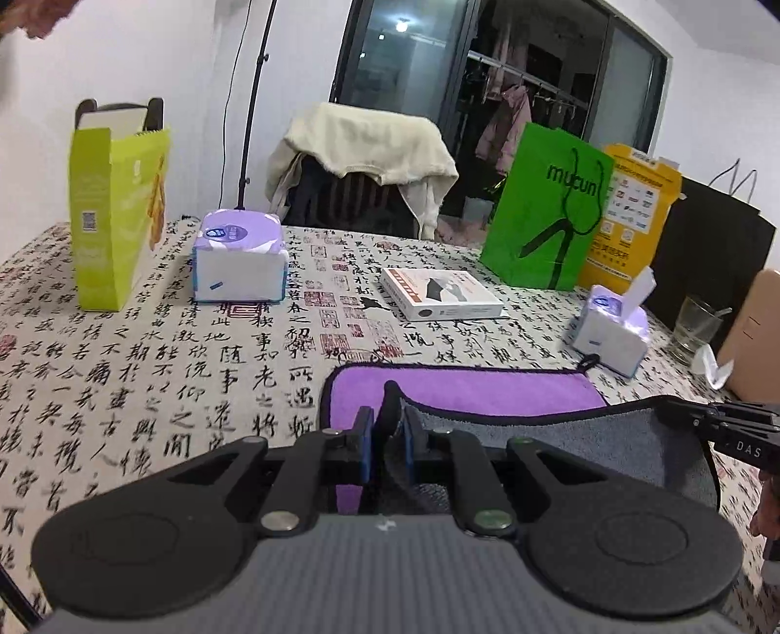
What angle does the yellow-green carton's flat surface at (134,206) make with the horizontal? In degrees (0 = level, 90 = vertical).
88°

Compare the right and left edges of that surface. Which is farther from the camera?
Right

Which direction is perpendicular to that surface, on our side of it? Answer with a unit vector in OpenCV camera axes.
x=0.94, y=0.08, z=0.34

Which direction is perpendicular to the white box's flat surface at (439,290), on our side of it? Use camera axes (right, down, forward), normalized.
x=0.19, y=-0.84, z=-0.50

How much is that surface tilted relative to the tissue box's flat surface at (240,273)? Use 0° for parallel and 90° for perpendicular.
89°

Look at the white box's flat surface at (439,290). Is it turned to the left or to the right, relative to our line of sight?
Right

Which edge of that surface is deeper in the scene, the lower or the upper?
Upper

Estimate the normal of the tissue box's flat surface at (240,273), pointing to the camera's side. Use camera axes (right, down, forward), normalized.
x=0.34, y=0.53, z=-0.78

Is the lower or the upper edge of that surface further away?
Lower

